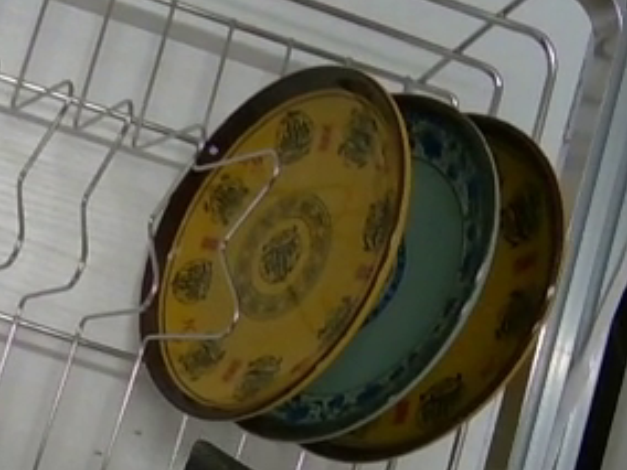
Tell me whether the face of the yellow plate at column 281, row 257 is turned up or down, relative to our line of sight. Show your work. Normal (right, down, forward): x=-0.69, y=-0.36, z=-0.63
Result: Up
